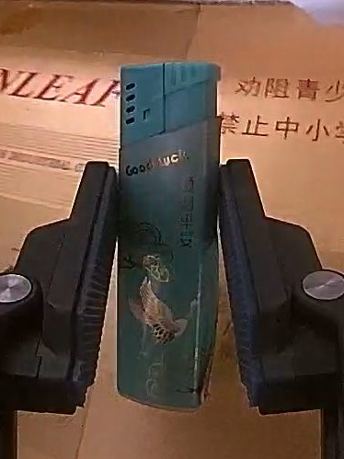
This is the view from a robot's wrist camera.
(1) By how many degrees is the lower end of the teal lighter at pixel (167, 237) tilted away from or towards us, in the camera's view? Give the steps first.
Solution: Ends: lower (161, 410); upper (172, 61)
Axis, upper to lower (right, down, forward): (-0.03, 1.00, -0.04)
Result: Towards us by 2 deg.
